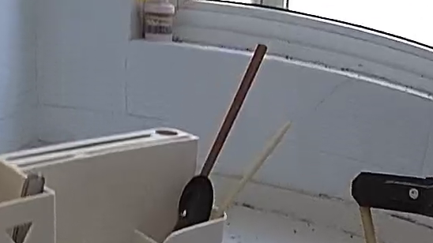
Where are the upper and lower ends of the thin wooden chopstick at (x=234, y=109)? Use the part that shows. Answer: (x=263, y=44) and (x=203, y=175)
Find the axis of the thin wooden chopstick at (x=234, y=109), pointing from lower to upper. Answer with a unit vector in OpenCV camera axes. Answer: x=0.43, y=-0.89, z=0.14
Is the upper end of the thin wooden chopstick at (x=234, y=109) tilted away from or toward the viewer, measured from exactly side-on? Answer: away
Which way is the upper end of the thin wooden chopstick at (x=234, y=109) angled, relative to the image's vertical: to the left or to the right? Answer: right
